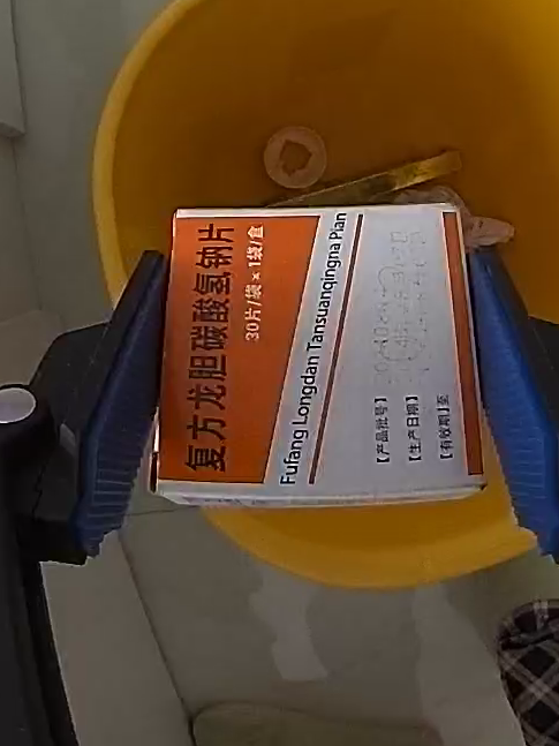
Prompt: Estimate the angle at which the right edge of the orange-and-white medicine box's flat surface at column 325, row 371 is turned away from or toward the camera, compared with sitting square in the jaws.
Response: 1 deg toward

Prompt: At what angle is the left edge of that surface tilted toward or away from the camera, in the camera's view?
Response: 0 deg

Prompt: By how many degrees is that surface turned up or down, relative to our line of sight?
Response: 15 deg up

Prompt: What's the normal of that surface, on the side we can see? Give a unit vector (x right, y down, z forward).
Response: [-0.05, -0.25, -0.97]

